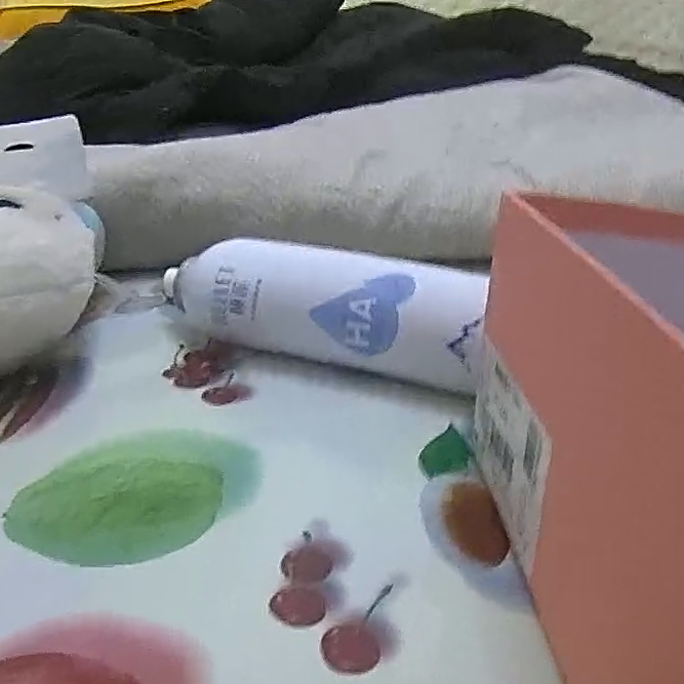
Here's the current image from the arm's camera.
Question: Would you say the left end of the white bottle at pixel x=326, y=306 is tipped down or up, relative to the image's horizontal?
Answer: Up

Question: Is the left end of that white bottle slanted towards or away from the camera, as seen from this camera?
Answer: Away

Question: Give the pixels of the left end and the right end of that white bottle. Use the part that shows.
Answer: x=163, y=279 and x=488, y=342

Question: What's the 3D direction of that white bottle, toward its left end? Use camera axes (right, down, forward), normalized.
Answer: x=-0.88, y=-0.21, z=0.42

